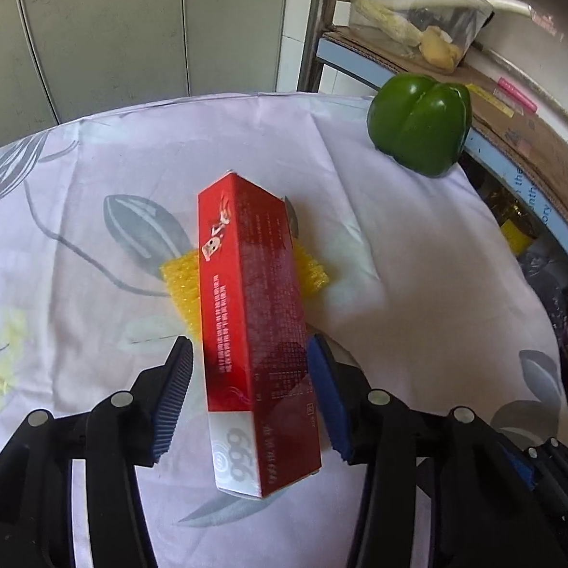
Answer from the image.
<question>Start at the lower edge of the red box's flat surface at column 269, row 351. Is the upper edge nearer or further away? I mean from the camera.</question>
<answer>further away</answer>
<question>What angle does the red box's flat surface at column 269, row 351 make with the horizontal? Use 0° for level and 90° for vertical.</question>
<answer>37°</answer>
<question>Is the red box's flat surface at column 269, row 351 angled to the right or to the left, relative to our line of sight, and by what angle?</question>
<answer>44° to the right</answer>
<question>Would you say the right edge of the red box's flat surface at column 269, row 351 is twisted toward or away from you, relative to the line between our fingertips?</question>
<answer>away from me</answer>
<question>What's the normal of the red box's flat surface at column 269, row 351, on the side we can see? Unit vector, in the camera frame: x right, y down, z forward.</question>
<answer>x=0.71, y=-0.32, z=-0.63</answer>
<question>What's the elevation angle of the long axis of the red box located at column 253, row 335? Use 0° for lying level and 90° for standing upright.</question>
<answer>6°</answer>
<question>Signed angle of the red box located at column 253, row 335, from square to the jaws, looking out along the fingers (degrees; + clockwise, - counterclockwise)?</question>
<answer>-7</answer>
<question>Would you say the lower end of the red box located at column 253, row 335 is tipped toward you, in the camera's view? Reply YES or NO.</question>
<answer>YES</answer>
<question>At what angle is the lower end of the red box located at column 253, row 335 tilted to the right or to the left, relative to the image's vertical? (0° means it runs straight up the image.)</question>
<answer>6° to the right</answer>
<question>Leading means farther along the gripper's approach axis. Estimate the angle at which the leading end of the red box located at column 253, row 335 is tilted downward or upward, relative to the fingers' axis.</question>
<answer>52° upward</answer>
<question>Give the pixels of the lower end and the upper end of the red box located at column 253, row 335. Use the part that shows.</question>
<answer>column 271, row 497 and column 237, row 170</answer>
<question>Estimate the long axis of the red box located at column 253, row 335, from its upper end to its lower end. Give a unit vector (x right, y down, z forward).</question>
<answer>x=0.14, y=0.94, z=-0.33</answer>
